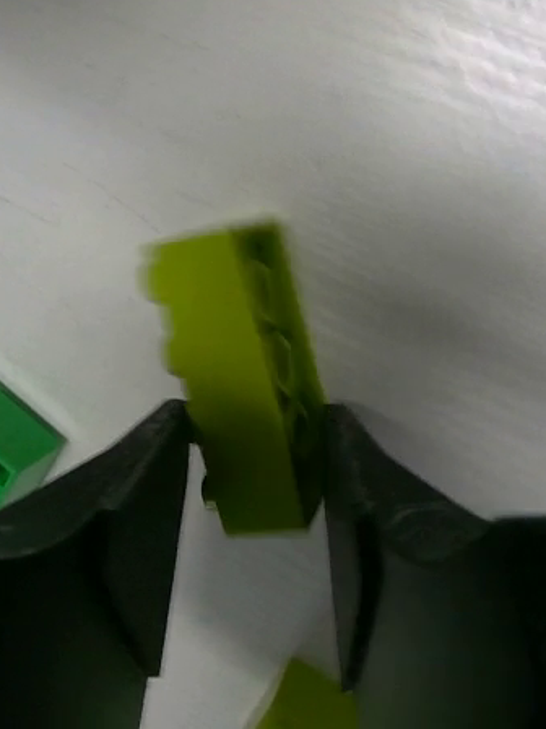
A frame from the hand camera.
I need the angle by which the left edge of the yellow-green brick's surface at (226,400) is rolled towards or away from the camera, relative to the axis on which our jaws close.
Away from the camera by 7 degrees.
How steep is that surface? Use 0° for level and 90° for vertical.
9 degrees.
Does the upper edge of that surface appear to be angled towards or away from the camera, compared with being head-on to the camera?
Towards the camera.
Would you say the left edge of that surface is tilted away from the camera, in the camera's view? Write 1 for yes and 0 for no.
1
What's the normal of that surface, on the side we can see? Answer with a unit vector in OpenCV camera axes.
[-0.14, 0.28, -0.95]
